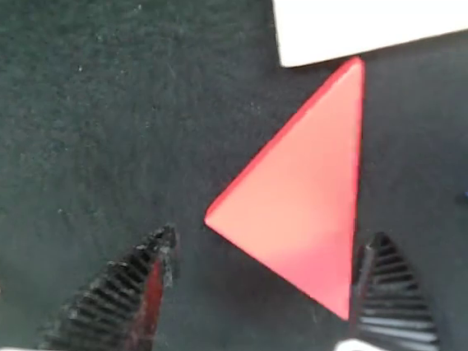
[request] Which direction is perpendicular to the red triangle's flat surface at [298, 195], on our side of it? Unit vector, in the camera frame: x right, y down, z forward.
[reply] (-0.02, 0.42, -0.91)
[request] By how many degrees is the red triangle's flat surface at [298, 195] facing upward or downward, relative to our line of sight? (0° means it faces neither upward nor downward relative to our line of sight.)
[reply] 28 deg down.
